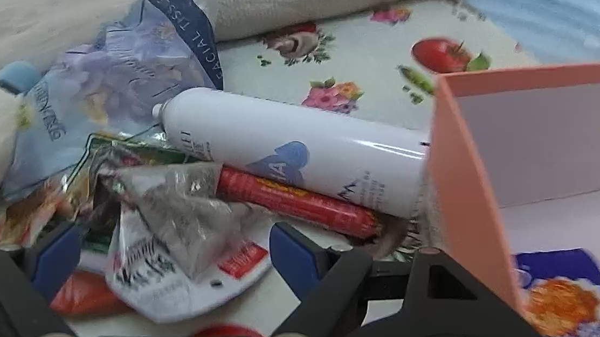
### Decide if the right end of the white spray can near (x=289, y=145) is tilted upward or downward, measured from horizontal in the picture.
down

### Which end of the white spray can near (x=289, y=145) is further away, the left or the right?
left

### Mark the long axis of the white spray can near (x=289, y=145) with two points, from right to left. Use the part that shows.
(x=422, y=182) and (x=154, y=108)

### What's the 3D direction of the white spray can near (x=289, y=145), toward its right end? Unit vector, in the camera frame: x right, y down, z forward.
x=0.90, y=0.27, z=-0.33

